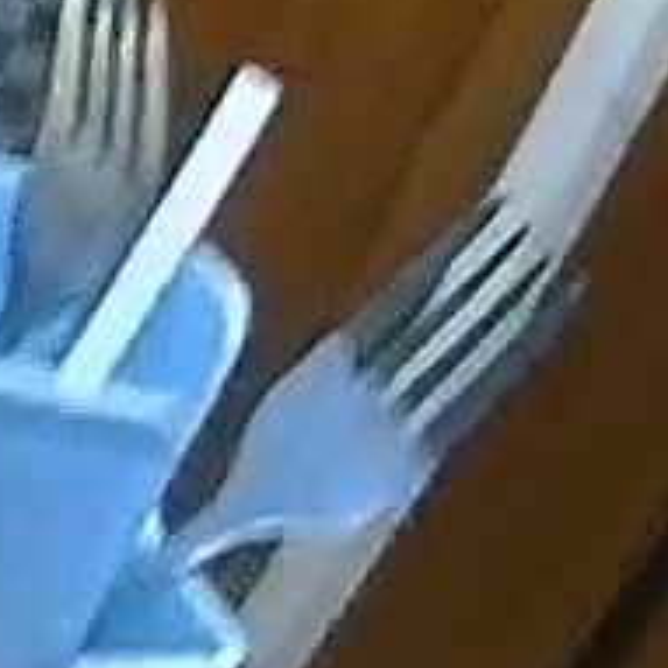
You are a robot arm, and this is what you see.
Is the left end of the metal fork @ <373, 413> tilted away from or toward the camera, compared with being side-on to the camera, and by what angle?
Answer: 21 deg away
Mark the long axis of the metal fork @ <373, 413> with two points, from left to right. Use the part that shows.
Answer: <183, 568> and <557, 254>
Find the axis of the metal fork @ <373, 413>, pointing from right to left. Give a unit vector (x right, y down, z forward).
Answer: x=-0.72, y=0.60, z=0.35
